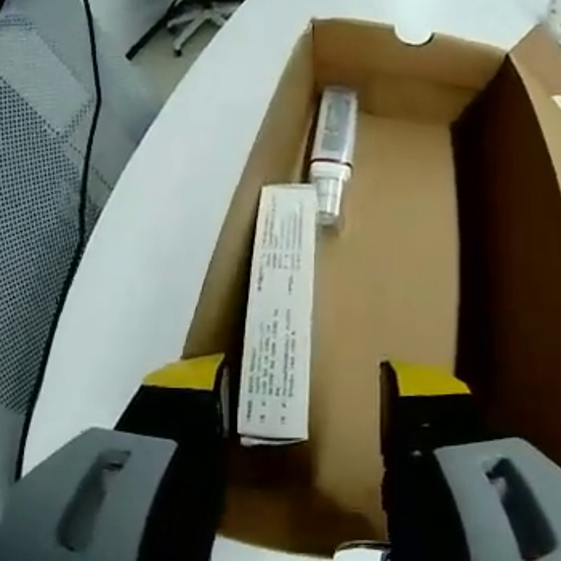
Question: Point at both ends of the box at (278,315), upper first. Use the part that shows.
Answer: (286,183) and (272,446)

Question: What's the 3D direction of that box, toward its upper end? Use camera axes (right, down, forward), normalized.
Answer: (0.06, -0.94, 0.32)

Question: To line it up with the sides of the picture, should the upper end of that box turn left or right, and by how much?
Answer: turn it 3 deg left

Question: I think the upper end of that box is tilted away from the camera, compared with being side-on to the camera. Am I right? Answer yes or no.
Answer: yes

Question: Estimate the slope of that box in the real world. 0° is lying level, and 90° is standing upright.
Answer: 0 deg

